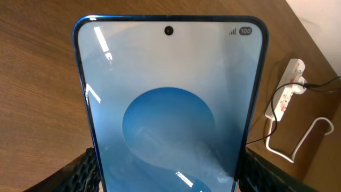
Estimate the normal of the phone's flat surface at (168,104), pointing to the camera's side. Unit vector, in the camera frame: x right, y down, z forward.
(-0.01, 0.28, -0.96)
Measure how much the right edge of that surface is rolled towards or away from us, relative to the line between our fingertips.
Towards us by 1 degree.
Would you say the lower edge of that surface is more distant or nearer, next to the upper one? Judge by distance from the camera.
More distant.
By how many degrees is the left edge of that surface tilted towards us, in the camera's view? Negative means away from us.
-2
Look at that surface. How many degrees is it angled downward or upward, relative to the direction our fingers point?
Upward by 10 degrees.
